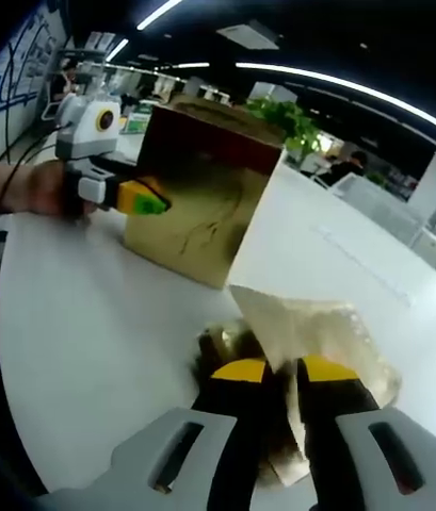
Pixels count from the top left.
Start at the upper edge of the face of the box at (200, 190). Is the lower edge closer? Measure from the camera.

No.

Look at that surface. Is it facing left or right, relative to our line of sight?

Left.

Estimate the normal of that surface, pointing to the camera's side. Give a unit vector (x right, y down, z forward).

(-0.28, 0.49, -0.83)

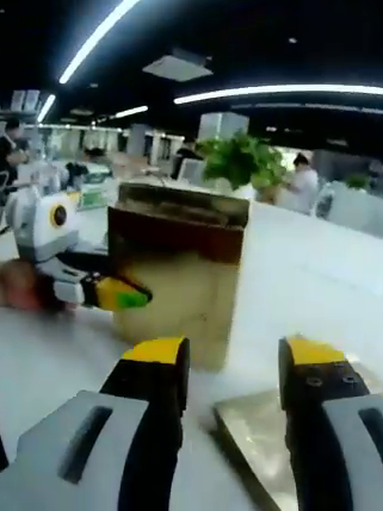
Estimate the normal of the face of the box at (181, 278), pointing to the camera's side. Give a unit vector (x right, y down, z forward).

(-0.33, 0.35, -0.88)

